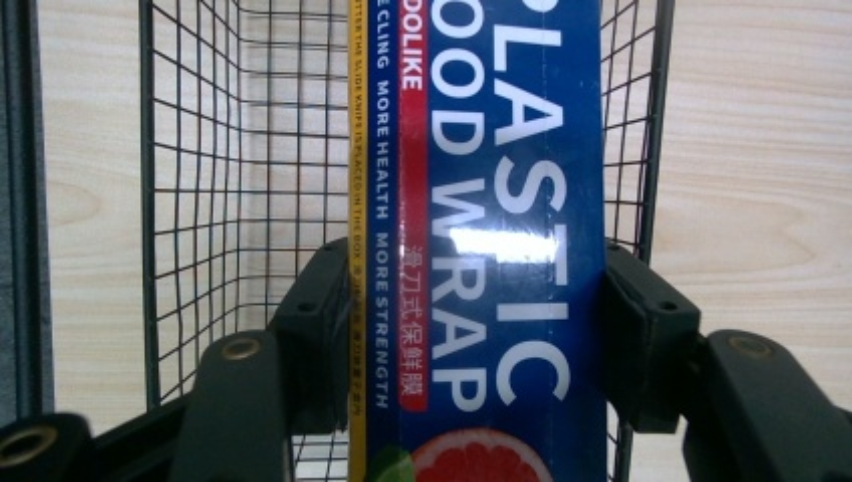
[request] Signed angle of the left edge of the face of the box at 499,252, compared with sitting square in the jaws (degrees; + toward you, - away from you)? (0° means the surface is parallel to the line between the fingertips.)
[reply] 8
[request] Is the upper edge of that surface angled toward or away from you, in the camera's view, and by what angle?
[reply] away from me by 4 degrees
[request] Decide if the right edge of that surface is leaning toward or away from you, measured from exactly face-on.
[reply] away from me
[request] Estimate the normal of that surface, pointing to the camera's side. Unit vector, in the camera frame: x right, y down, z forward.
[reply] (0.14, -0.08, -0.99)
